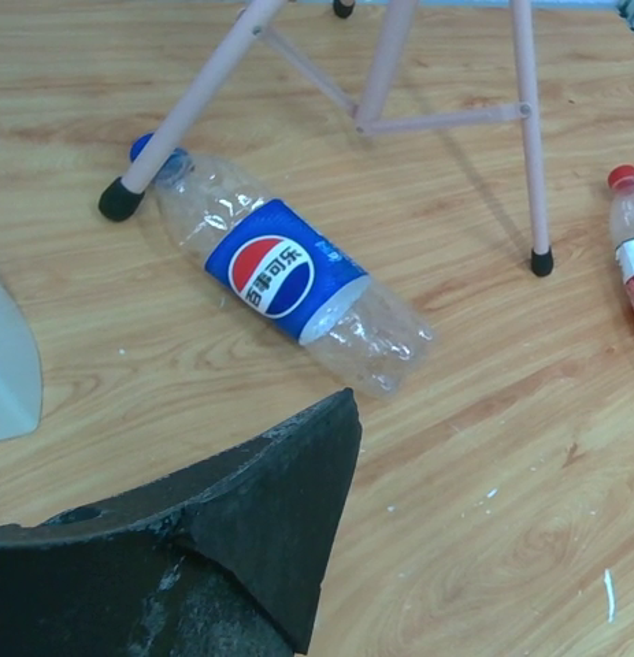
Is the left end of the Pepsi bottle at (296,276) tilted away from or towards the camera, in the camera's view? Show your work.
Ends: left (165,159); right (408,377)
Axis, right to left (right, down, forward): (-0.69, -0.66, 0.30)
Result: away from the camera
